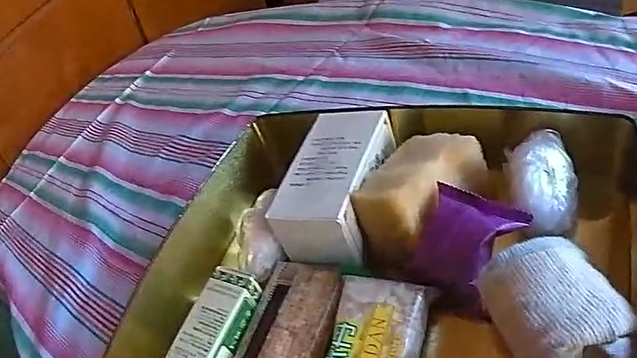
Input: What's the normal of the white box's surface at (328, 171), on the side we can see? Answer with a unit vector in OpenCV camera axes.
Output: (-0.34, -0.71, -0.62)
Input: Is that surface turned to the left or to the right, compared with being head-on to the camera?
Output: Left.
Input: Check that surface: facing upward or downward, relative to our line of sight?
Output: Up.
